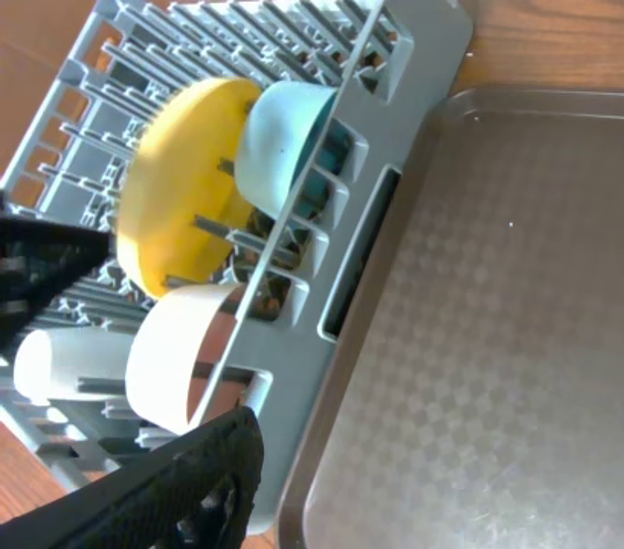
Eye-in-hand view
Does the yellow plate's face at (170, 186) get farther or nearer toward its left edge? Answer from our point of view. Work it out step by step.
Normal (right, down, forward): (0.80, 0.39, -0.46)
Result: Nearer.

